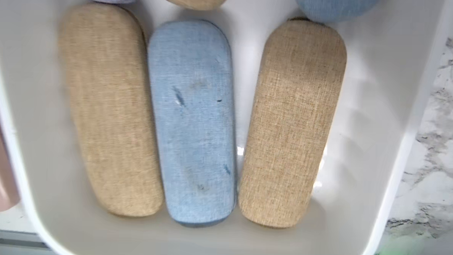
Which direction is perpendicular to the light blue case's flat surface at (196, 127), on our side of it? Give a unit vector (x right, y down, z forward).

(0.10, 0.27, -0.96)

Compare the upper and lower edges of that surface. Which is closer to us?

the upper edge

